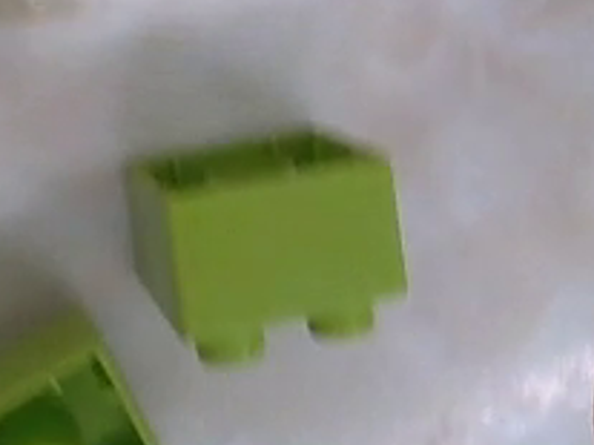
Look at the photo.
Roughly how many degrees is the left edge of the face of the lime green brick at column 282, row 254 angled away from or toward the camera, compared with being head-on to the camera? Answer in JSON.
{"direction": "toward", "degrees": 18}

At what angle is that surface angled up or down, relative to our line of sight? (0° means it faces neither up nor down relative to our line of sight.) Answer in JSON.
{"direction": "down", "degrees": 13}

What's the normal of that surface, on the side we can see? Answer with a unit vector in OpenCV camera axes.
(0.31, 0.19, -0.93)

